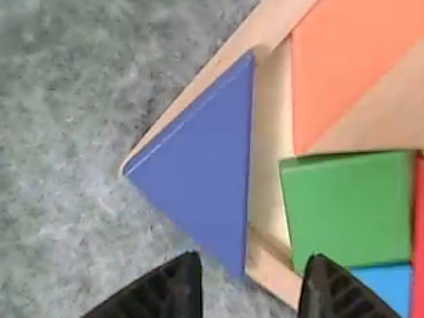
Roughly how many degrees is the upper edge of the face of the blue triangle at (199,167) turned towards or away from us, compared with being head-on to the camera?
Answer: Towards by 27°.
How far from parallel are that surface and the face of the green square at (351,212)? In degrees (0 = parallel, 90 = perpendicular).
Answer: 2°.
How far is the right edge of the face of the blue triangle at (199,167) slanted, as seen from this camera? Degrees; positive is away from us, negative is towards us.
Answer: -6
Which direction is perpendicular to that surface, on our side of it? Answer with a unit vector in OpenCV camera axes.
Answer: (-0.07, 0.43, -0.90)
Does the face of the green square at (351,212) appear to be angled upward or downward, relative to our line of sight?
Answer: Down.
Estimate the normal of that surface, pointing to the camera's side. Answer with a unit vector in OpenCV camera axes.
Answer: (-0.07, 0.40, -0.92)
